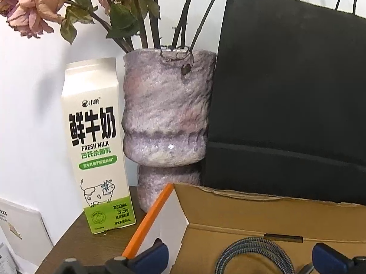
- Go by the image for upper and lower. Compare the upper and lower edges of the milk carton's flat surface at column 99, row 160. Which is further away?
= The lower edge.
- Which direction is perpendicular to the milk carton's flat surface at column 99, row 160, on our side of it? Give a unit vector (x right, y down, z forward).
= (0.35, 0.26, -0.90)
